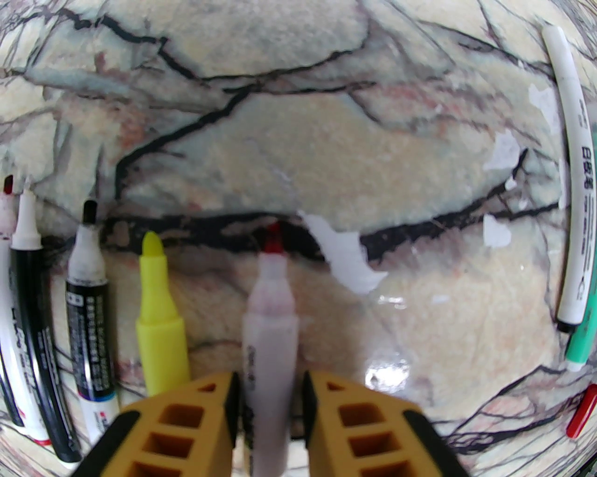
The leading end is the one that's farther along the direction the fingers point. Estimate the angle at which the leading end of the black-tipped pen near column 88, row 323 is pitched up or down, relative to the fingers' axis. up by 63 degrees
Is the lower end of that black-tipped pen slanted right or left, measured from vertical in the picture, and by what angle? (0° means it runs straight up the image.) right by 4 degrees
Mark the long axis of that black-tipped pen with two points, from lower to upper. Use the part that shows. column 107, row 443 and column 91, row 199
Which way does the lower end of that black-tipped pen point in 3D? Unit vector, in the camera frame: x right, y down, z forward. (-0.08, 1.00, 0.01)
